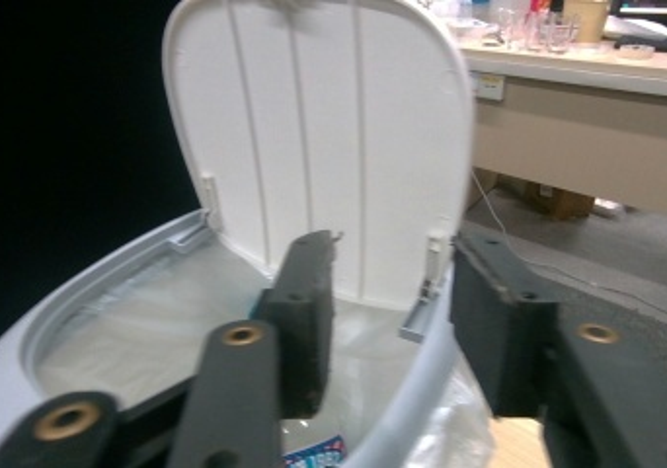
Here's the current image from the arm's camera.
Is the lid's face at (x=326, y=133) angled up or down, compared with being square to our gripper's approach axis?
Down.

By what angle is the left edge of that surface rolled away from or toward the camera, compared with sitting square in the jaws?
Away by 30 degrees.

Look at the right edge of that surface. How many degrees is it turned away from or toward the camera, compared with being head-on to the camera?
Toward by 34 degrees.

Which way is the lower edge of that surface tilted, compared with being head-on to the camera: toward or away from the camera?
Away.

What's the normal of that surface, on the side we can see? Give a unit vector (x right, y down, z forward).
[-0.53, 0.47, -0.71]

